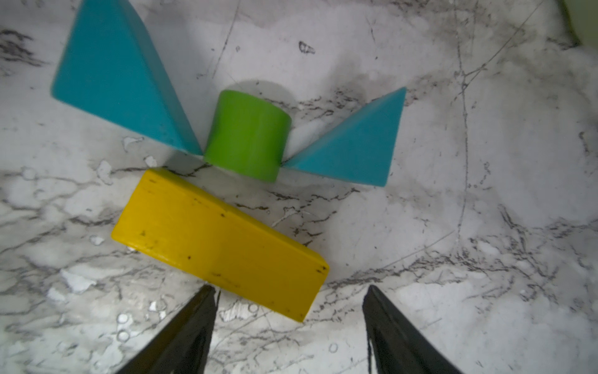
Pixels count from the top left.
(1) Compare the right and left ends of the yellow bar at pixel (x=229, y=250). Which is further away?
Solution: the right end
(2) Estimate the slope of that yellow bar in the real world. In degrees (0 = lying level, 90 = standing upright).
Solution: 1 deg
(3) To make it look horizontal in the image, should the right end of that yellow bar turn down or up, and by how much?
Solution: turn it up by 28 deg
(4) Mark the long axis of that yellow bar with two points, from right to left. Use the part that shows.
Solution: (x=320, y=297) and (x=127, y=196)
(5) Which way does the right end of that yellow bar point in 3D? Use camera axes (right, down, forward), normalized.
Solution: x=0.83, y=0.50, z=0.26
